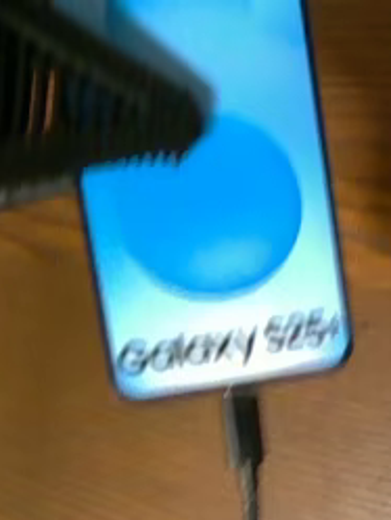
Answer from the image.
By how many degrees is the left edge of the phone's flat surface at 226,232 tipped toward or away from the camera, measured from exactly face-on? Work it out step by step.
Normal (right, down, forward): [-0.13, -0.09, -0.99]
Result: 5 degrees away

